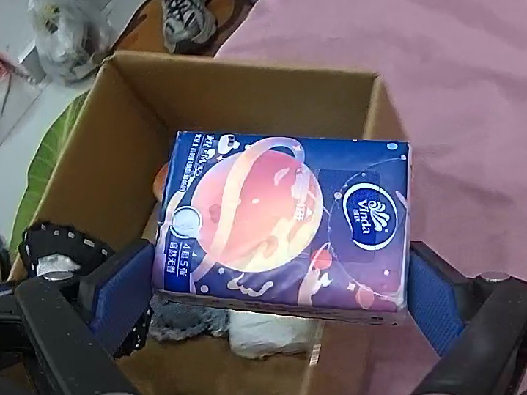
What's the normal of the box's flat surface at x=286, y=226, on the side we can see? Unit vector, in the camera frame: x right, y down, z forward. [-0.18, -0.38, -0.91]
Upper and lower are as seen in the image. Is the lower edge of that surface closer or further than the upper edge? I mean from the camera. closer
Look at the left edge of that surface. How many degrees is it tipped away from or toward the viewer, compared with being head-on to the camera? 9° away
